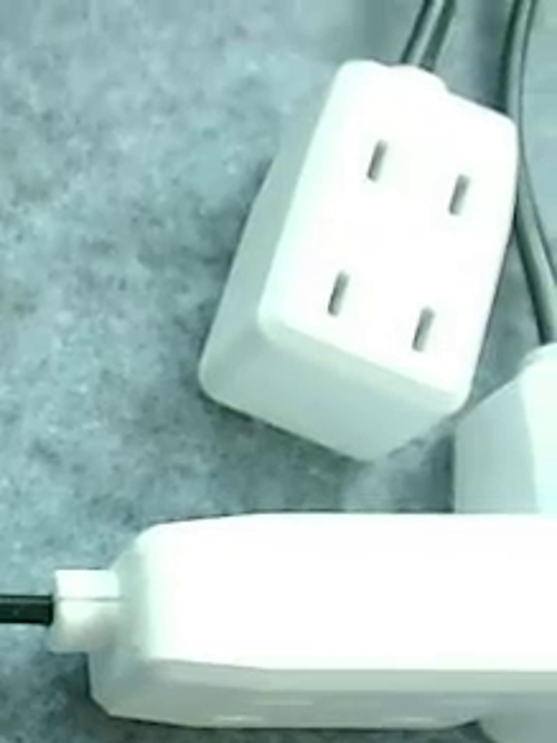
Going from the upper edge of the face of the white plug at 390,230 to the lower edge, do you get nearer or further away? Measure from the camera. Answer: Nearer.
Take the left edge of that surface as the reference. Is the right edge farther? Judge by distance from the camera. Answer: Yep.
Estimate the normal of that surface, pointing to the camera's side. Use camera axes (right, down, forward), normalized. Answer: (0.46, -0.41, -0.79)
